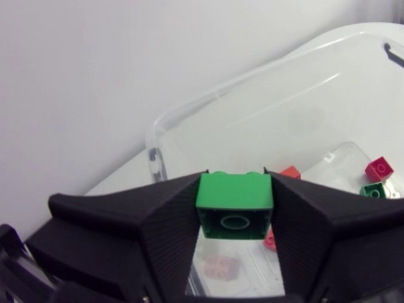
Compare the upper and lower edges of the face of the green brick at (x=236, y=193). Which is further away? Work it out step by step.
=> Normal (right, down, forward): (-0.17, -0.61, -0.77)
Result: the upper edge
